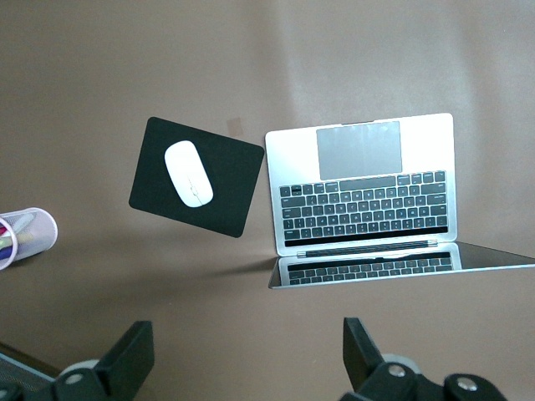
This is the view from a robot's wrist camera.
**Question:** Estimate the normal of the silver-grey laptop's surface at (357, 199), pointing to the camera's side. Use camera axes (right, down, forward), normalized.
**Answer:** x=-0.06, y=0.09, z=-0.99

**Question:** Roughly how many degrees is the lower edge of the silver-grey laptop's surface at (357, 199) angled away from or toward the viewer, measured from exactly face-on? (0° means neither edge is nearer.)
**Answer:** 5° away from the viewer.

